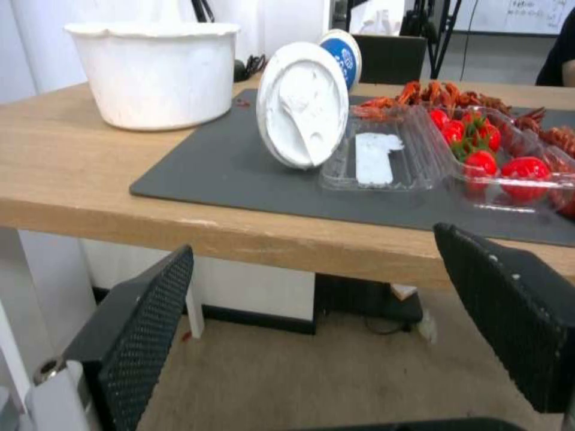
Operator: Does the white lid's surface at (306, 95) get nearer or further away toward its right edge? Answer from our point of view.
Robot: Further away.
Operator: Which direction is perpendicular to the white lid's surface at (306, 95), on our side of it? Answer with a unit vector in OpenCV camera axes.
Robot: [0.08, 0.33, -0.94]
